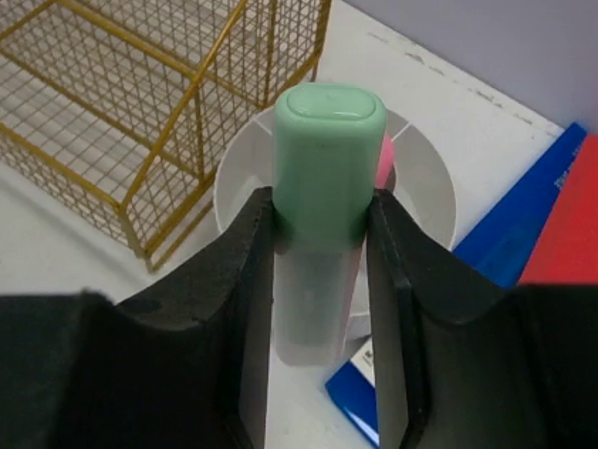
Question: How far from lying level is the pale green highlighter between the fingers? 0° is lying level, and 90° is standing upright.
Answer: 72 deg

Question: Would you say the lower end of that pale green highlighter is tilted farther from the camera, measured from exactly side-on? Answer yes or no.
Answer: yes

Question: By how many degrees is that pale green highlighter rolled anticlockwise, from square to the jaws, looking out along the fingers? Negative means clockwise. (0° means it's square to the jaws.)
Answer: -3

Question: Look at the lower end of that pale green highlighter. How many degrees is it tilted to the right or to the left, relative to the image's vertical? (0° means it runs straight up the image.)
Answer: 4 deg to the left

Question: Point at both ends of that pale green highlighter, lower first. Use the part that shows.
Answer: 309,365 and 328,83

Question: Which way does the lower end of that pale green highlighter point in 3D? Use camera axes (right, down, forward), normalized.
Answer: x=-0.02, y=0.65, z=0.76

